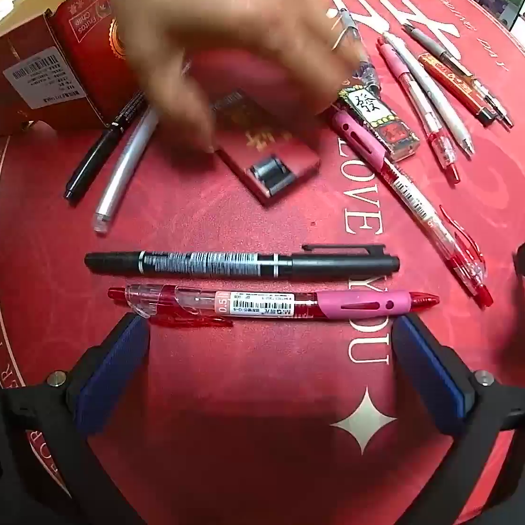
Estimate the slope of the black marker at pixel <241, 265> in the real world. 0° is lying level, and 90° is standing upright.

1°

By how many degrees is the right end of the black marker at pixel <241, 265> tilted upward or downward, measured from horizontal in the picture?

0°

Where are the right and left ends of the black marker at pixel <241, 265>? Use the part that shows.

<399, 261> and <84, 262>

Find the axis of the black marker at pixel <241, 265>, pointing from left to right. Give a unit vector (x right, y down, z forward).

[1.00, -0.01, -0.04]

